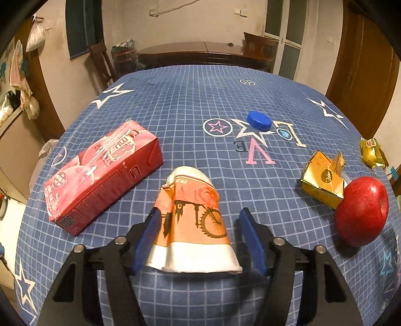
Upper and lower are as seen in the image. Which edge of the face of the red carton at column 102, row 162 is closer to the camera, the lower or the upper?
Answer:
Lower.
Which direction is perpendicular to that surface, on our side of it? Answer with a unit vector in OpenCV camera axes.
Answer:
[0.05, -0.63, -0.78]
